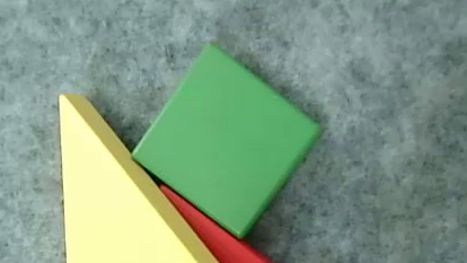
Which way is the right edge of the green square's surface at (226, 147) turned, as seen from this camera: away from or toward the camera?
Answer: toward the camera
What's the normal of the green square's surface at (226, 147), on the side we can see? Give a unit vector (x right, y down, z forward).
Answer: [-0.19, -0.14, -0.97]
